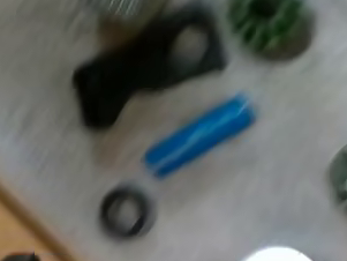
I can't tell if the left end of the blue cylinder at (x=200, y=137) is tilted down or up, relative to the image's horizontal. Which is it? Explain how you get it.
Ends: left (x=148, y=168); right (x=251, y=106)
Result: Down.
